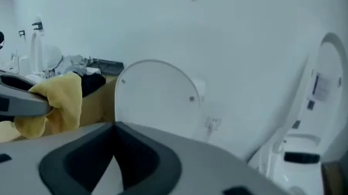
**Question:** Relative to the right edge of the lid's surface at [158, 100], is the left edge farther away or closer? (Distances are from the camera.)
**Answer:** farther away

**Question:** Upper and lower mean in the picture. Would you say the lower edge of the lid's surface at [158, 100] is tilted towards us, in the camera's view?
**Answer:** no

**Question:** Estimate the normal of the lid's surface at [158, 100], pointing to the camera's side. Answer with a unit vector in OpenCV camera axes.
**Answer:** (-0.18, 0.42, -0.89)

